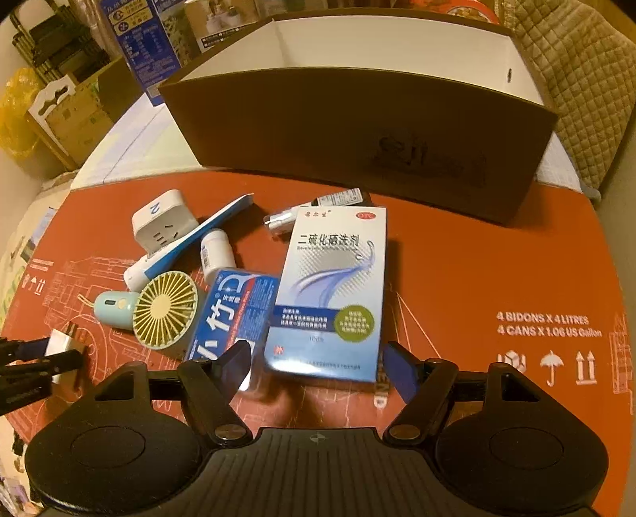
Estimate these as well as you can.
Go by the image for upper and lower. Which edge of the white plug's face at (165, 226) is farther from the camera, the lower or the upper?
Lower
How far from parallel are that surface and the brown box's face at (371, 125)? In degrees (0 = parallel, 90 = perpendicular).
54 degrees
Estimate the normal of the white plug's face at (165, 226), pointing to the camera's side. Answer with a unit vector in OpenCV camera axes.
[0.50, 0.64, -0.59]
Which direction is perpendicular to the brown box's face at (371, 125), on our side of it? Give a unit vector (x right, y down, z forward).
[-0.37, 0.83, -0.41]
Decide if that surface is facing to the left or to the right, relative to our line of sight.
Left
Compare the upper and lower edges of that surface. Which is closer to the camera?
Upper
